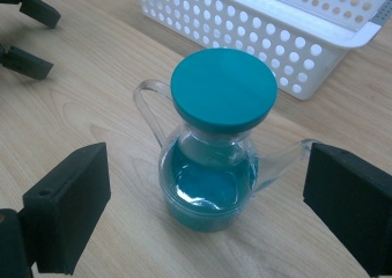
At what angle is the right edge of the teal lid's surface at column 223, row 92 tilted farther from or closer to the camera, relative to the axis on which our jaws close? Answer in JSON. {"direction": "closer", "degrees": 2}
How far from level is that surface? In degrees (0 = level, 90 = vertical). 1 degree
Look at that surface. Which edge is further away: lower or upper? upper
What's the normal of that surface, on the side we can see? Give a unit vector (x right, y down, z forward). (0.02, -0.53, -0.85)
